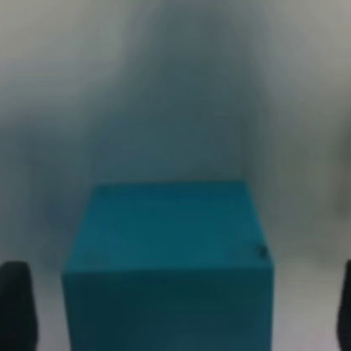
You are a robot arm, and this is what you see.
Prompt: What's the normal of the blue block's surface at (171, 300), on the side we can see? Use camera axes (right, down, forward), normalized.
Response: (0.00, 0.36, -0.93)

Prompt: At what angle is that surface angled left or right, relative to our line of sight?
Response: Left by 1°.

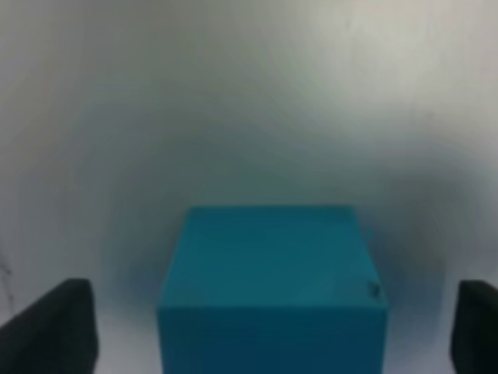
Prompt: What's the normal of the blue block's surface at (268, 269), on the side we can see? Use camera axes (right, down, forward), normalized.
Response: (0.00, -0.91, -0.41)

